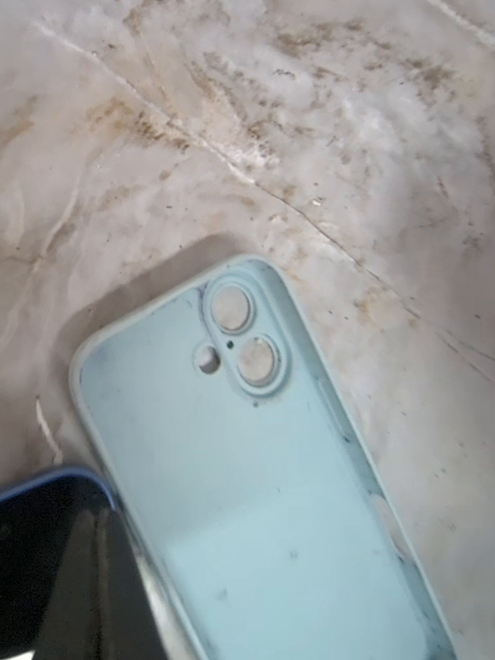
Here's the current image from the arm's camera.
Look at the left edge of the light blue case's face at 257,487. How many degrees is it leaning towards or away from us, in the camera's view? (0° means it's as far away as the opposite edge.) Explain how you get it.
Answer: Normal (right, down, forward): x=0.57, y=-0.08, z=-0.82
Result: towards by 36 deg
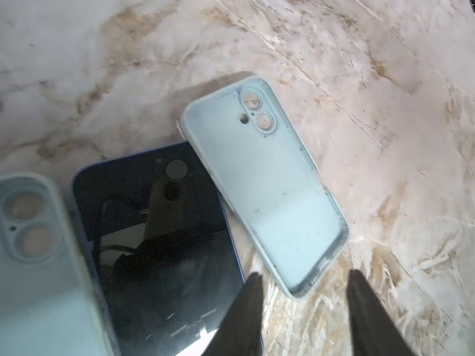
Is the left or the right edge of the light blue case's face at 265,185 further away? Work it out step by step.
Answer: Normal (right, down, forward): x=0.29, y=-0.10, z=-0.95
Result: right
